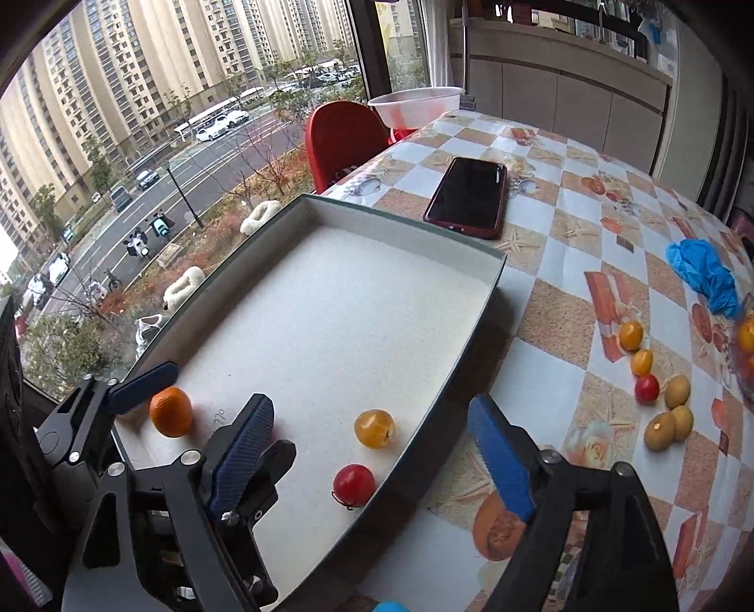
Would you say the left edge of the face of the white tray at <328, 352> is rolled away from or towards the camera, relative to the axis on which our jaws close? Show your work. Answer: Normal (right, down, forward): [-0.12, -0.60, -0.79]
Line between the fingertips: [1.00, 0.00, 0.03]
Result: away
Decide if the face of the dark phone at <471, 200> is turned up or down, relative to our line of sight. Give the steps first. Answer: Normal (right, down, forward): [-0.15, -0.59, -0.79]
Result: up
